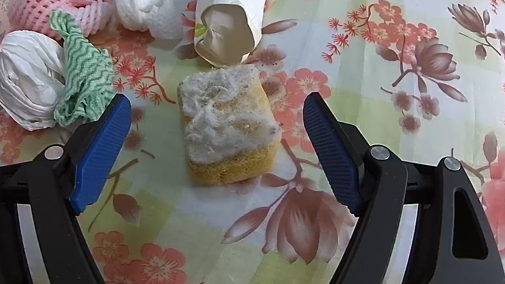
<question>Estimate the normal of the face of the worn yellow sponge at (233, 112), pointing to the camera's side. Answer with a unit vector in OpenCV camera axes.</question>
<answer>[0.01, -0.39, -0.92]</answer>
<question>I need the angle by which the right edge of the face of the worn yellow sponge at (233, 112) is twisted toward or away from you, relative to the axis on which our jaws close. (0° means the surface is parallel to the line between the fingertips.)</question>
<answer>Toward me by 6°</answer>
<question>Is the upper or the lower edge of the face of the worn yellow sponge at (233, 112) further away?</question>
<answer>The upper edge</answer>
